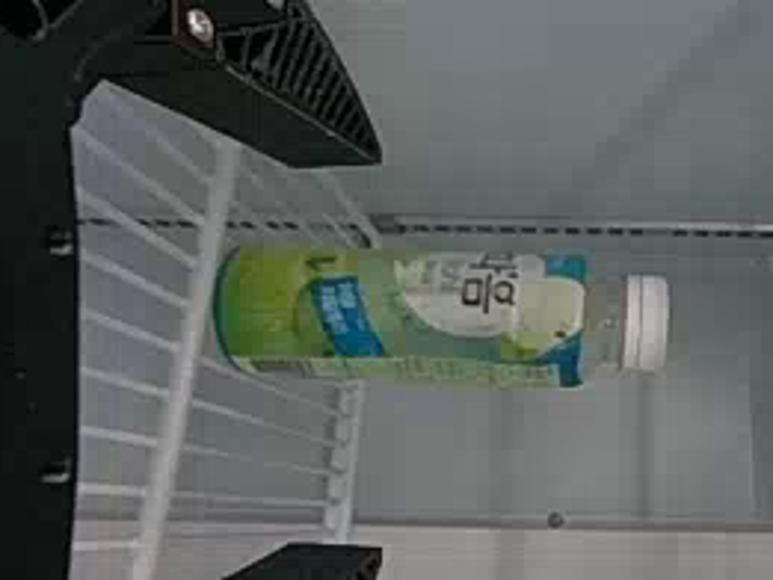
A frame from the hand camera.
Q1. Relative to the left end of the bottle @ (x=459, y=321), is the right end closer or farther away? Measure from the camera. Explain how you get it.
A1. Ends: right (x=667, y=328); left (x=217, y=313)
Axis, left to right (right, down, forward): [0.95, 0.02, -0.30]
Result: closer

